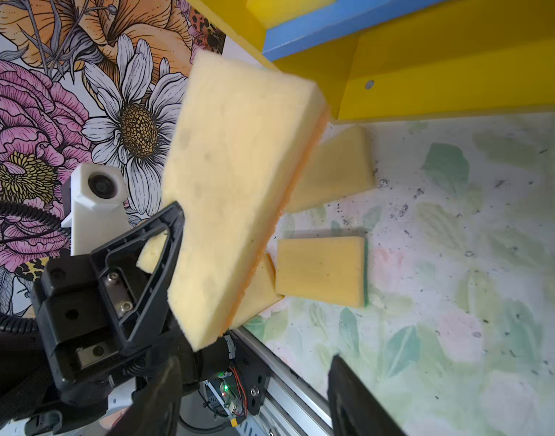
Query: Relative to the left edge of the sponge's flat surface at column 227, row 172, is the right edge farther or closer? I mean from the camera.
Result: Closer.
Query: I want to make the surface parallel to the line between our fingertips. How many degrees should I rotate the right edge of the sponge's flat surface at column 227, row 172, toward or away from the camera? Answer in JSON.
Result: {"turn": "away", "degrees": 41}
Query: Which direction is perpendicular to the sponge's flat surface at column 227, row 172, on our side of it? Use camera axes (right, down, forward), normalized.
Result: [-0.57, -0.02, -0.82]
